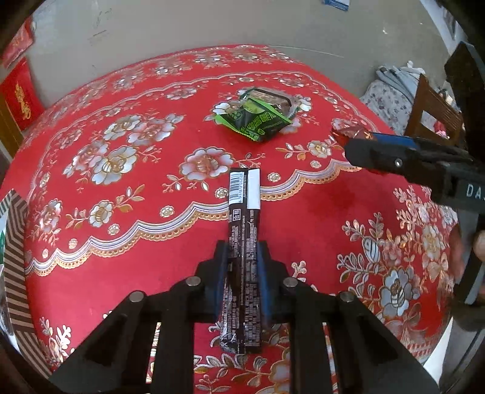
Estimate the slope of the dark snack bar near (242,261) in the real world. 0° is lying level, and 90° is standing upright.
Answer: 0°.
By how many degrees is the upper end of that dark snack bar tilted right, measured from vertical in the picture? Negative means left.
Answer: 1
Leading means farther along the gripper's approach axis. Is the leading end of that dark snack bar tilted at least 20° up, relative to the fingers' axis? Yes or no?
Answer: Yes.
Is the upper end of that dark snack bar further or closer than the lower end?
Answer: Further.
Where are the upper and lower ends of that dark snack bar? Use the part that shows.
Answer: (244,168) and (240,353)
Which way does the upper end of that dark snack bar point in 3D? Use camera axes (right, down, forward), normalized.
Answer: (0.02, -0.84, 0.54)
